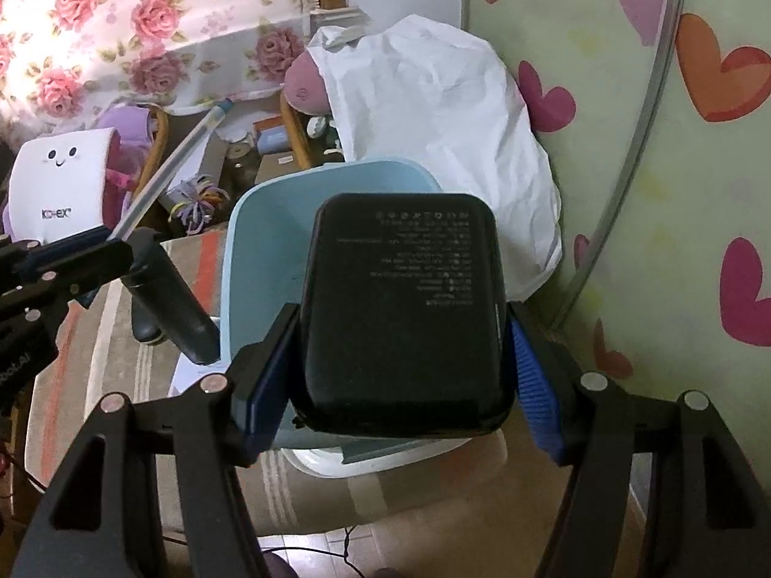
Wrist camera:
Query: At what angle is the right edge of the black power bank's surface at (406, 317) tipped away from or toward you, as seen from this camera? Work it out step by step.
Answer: Normal (right, down, forward): (-0.07, -0.36, -0.93)
Result: Toward me by 1°.
